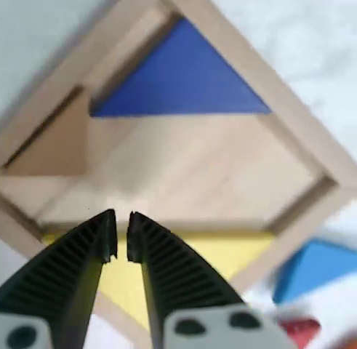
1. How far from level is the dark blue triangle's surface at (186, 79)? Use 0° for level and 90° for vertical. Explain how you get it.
Normal (right, down, forward): x=0.17, y=0.27, z=-0.95
Up: x=0.19, y=0.27, z=-0.94
Result: 1°
